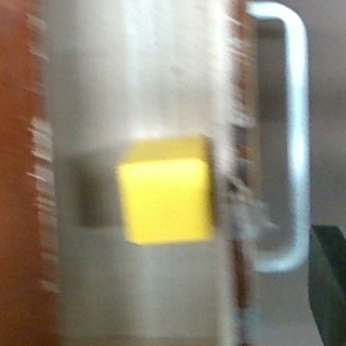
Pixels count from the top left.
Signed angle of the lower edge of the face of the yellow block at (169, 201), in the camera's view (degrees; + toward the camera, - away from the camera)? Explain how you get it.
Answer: Normal (right, down, forward): [-0.12, 0.41, -0.91]
Result: -27
